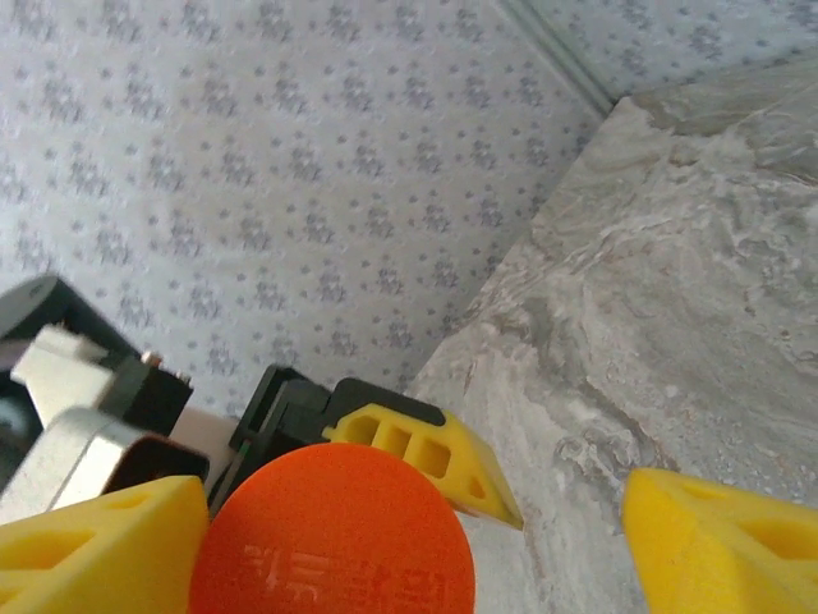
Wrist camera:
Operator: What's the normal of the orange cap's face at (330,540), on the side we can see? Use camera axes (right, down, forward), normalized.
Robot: x=0.00, y=-0.38, z=-0.93
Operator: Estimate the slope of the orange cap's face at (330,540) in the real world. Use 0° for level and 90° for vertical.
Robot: 57°
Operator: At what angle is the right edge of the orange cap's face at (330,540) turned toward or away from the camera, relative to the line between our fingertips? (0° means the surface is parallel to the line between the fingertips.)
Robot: 1° away
